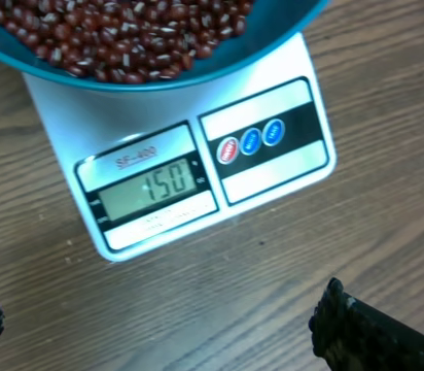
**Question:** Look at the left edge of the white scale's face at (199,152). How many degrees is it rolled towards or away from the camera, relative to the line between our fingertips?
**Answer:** Towards by 7°

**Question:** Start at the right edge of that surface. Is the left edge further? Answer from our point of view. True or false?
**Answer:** False

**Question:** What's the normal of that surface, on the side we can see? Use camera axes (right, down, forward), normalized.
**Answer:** [0.26, 0.14, -0.96]

